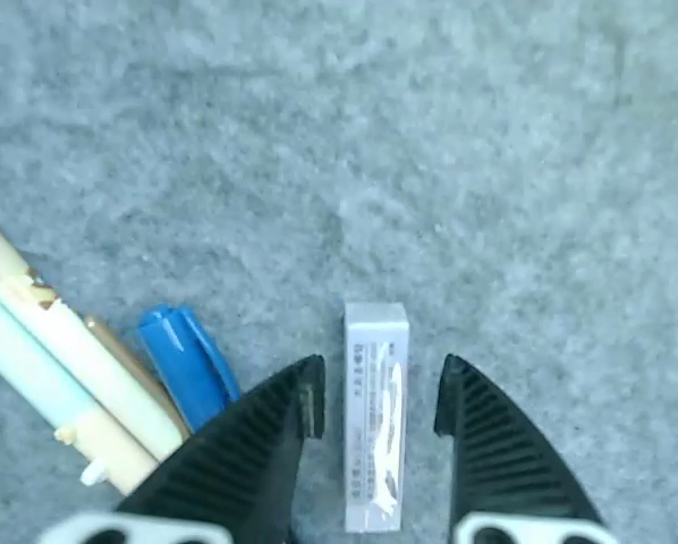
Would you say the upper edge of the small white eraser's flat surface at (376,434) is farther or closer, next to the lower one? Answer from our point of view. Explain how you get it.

Normal (right, down, forward): (0.02, 0.31, -0.95)
Result: closer

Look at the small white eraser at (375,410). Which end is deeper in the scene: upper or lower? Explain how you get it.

Ends: upper (377,302); lower (373,532)
Axis, lower to upper (right, down, forward): (-0.01, -0.95, -0.31)
Result: the lower end

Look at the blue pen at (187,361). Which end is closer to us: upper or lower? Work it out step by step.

Ends: upper (155,307); lower (218,415)
Axis, lower to upper (right, down, forward): (-0.39, -0.88, -0.27)
Result: the upper end

